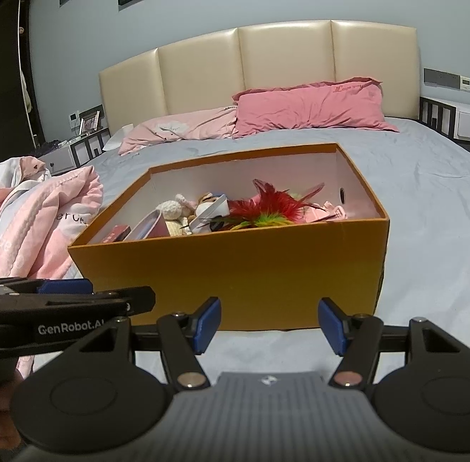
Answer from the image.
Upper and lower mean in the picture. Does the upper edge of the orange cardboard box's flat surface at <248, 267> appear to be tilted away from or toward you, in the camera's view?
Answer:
Toward
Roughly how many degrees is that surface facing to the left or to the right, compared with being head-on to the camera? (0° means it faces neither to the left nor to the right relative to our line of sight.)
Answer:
Left by 8 degrees
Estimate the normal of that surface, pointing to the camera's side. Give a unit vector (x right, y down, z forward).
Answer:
[-0.16, 0.52, -0.84]
